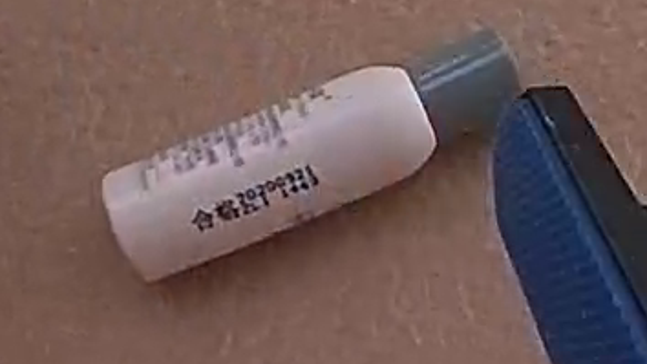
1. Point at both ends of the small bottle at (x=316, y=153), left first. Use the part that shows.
(x=115, y=237) and (x=514, y=59)
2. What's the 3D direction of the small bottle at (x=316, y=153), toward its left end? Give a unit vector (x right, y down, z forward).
(-0.91, 0.41, -0.04)
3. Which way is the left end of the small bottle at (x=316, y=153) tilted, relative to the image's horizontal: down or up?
Down.
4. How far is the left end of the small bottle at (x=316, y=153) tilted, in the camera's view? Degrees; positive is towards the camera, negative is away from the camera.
3
